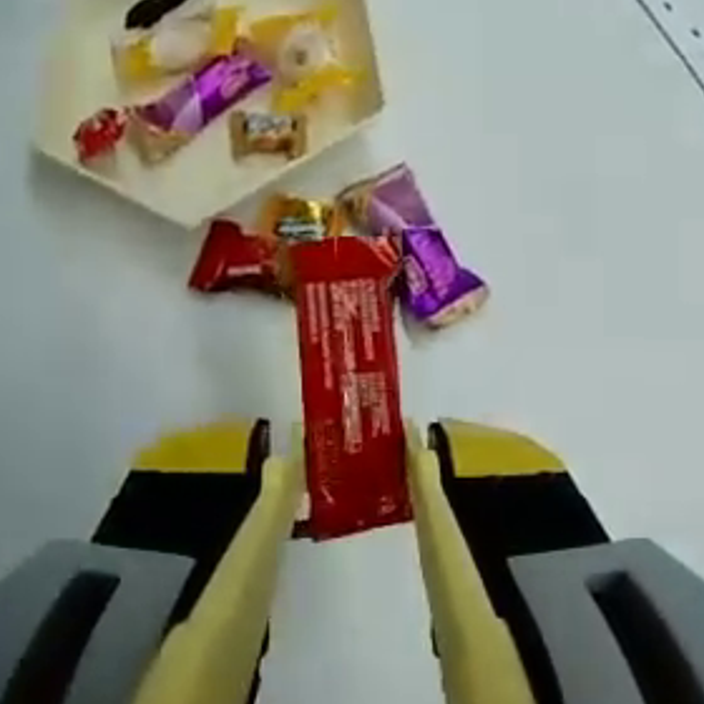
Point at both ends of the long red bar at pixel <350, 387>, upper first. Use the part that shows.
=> <342, 236> and <358, 537>
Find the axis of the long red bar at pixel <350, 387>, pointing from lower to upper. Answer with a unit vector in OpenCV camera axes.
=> (-0.05, -0.98, 0.19)
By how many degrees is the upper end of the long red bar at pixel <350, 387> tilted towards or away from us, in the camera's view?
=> 8 deg away from us
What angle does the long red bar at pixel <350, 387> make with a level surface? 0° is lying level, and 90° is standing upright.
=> 1 deg
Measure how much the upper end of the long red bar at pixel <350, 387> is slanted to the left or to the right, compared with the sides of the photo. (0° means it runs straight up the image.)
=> 3 deg to the left
